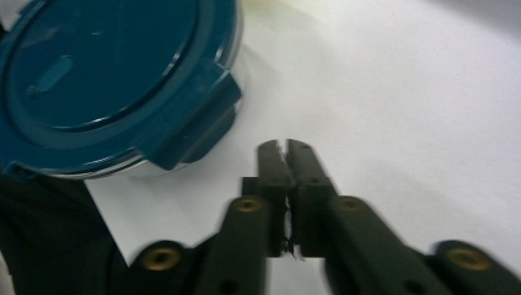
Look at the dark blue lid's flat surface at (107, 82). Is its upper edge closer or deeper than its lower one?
deeper

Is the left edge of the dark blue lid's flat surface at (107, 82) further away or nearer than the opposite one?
further away

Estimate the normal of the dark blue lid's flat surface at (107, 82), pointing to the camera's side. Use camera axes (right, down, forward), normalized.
(-0.22, -0.30, -0.93)

